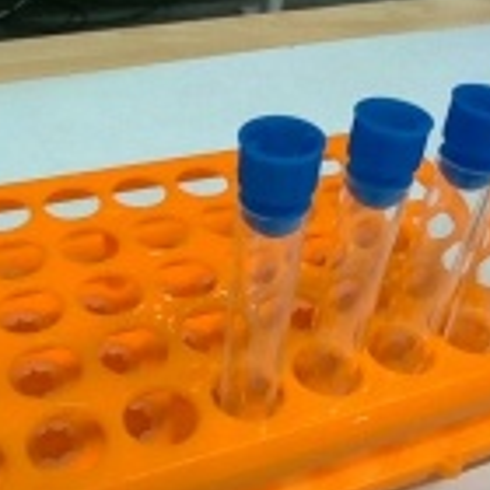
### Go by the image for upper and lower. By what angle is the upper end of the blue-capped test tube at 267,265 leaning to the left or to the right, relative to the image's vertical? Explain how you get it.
Ends: upper 287,117; lower 246,418
Result: Right by 8 degrees.

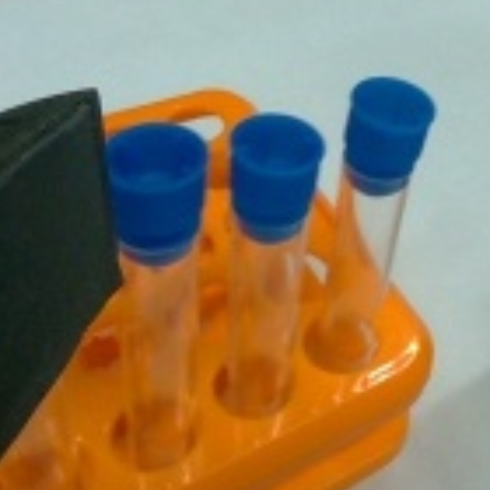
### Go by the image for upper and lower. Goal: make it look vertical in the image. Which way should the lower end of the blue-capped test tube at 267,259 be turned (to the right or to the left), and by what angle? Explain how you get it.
Ends: lower 255,414; upper 277,116
Result: Turn it right by 4 degrees.

